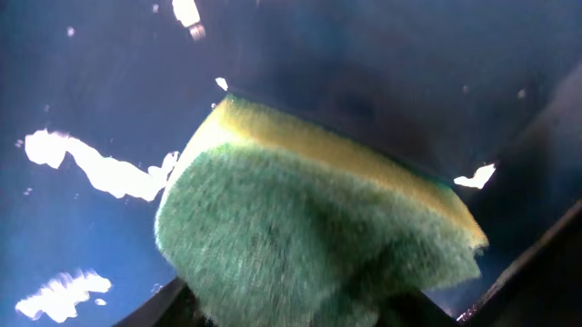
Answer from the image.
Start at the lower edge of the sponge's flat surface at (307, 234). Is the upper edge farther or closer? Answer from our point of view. Closer.
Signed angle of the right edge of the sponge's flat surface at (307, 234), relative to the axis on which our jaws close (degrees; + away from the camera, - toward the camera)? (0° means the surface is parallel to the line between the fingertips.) 1
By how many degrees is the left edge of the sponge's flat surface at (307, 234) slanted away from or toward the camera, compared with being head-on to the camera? Toward the camera by 4°.
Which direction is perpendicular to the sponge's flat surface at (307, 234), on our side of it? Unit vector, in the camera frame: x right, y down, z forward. (0.01, 0.25, -0.97)
